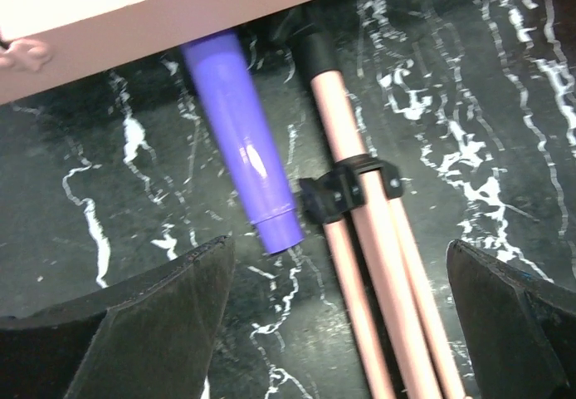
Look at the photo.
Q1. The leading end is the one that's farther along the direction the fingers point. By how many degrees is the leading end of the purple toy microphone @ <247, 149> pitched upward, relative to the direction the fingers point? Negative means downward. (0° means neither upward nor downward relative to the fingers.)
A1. 43

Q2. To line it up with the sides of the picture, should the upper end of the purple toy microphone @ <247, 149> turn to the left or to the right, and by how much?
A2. Turn it to the right by 21 degrees

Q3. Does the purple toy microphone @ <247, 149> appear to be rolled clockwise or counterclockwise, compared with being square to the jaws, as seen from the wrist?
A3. Counterclockwise

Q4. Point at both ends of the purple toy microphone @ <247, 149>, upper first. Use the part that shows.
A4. <204, 36> and <286, 249>

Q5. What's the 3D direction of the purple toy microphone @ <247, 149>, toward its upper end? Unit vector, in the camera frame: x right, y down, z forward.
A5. x=-0.35, y=-0.93, z=0.02

